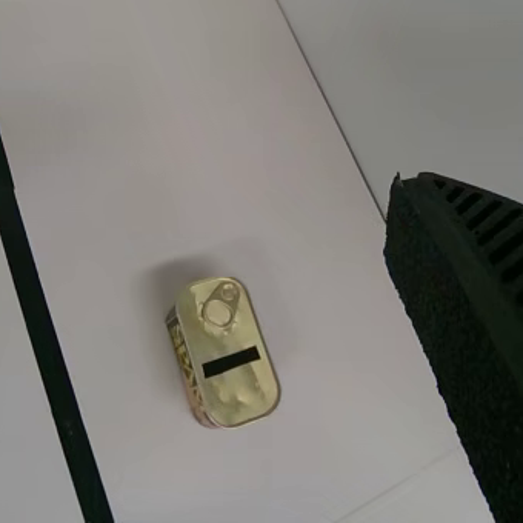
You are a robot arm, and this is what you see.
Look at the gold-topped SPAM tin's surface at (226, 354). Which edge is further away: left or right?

right

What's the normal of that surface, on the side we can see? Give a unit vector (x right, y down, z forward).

(0.32, -0.29, -0.90)

